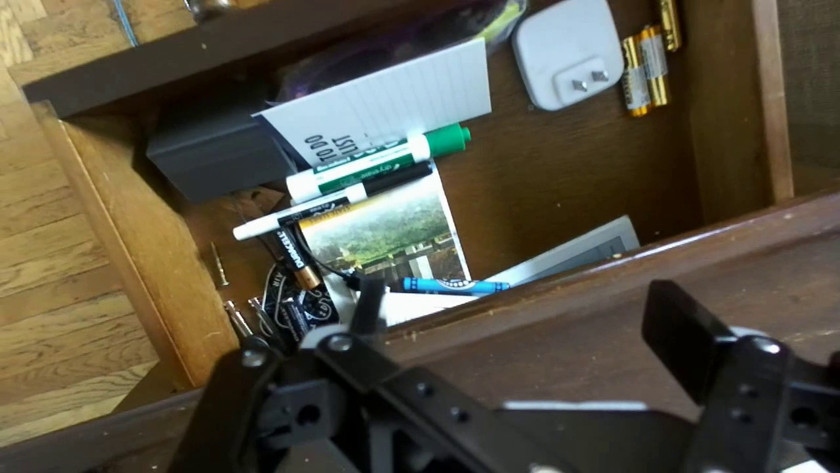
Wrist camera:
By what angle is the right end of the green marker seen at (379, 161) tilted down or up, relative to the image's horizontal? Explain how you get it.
Ends: right (469, 132); left (288, 191)
Result: 18 degrees up

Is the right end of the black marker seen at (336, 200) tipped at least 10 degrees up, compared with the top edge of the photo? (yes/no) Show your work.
Ends: right (432, 167); left (233, 235)
Result: yes

